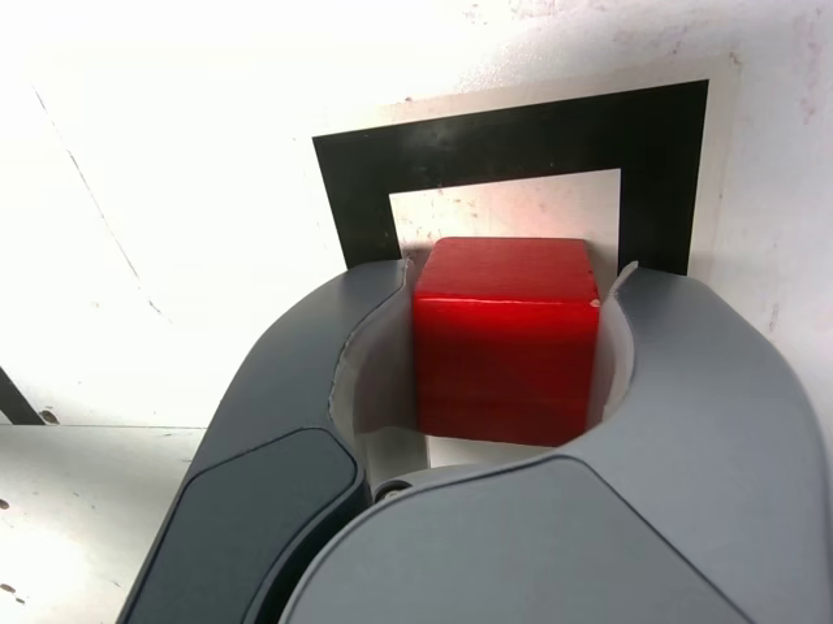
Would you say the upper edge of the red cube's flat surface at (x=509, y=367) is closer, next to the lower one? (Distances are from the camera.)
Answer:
Yep.
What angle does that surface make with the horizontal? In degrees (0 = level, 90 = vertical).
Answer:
9°.
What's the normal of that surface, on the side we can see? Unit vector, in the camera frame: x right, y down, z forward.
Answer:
[-0.22, 0.40, -0.89]
